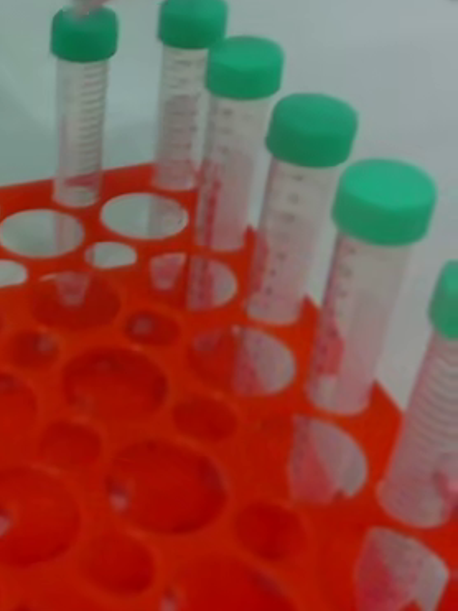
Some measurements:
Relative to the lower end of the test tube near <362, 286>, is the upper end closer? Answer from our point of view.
yes
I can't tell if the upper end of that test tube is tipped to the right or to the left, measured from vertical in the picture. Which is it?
right
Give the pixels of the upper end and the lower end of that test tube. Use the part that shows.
<395, 160> and <330, 411>
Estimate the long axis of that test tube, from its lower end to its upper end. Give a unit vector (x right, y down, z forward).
x=0.12, y=-0.74, z=-0.66
